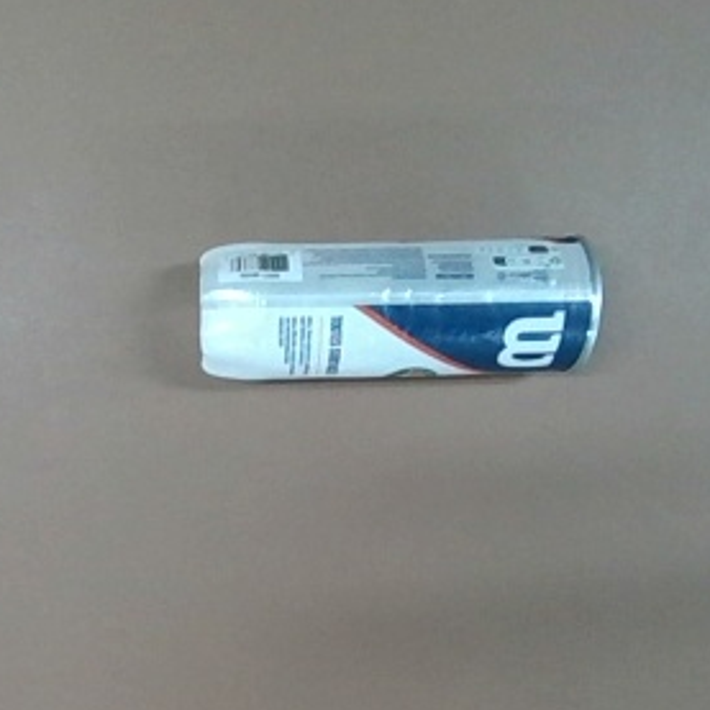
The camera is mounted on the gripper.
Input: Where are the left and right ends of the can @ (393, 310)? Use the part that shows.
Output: (200, 317) and (601, 304)
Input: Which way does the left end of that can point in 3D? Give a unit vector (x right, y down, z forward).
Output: (-0.99, 0.02, -0.12)
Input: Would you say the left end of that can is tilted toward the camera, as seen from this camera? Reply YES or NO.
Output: YES
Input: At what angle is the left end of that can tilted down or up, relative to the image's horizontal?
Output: 2 deg down
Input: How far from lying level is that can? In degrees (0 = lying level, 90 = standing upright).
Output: 1 deg
